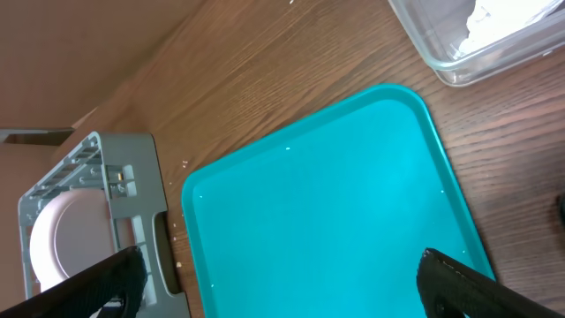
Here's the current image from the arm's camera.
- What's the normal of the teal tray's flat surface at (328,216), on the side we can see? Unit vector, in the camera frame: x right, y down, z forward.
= [-0.55, -0.02, -0.83]
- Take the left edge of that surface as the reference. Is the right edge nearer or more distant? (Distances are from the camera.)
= Nearer
